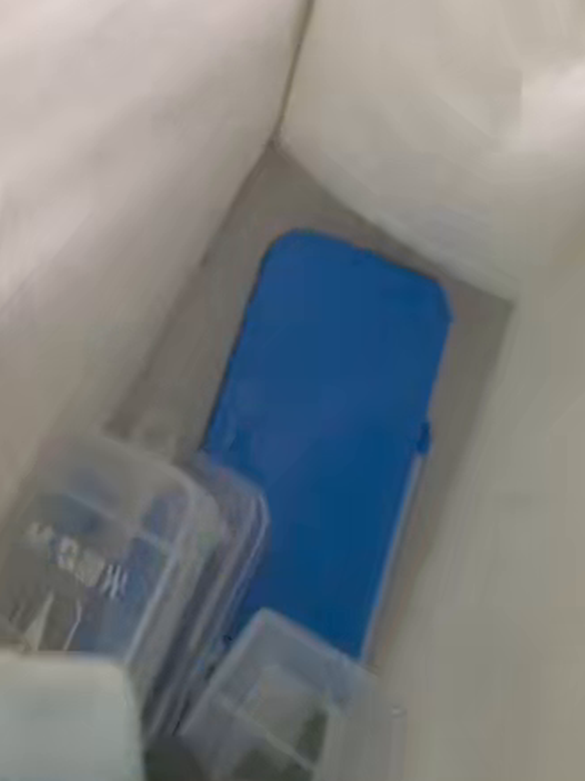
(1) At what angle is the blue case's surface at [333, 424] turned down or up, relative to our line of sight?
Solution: up by 8°
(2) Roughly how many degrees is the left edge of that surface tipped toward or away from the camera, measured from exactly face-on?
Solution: toward by 8°
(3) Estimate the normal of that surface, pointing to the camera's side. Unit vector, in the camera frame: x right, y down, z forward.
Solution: x=0.10, y=-0.17, z=-0.98
